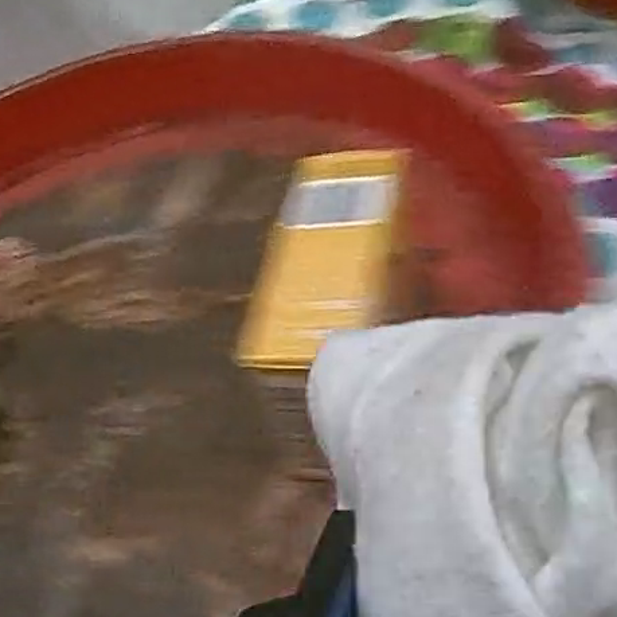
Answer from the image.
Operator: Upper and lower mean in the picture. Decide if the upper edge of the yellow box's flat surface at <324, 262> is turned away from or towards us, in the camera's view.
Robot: away
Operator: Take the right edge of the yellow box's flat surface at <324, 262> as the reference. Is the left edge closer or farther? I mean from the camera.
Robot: farther
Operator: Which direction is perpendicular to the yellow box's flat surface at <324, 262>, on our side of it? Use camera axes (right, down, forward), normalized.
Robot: (-0.24, -0.69, -0.69)
